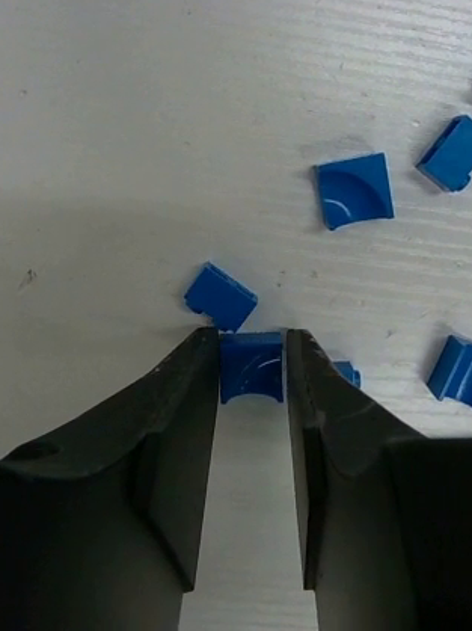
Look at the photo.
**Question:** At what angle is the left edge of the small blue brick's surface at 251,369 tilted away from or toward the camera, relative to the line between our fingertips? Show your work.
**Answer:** Normal (right, down, forward): [-0.03, 0.33, -0.94]
Line between the fingertips: [1.00, 0.00, -0.08]
Result: 3° toward the camera.

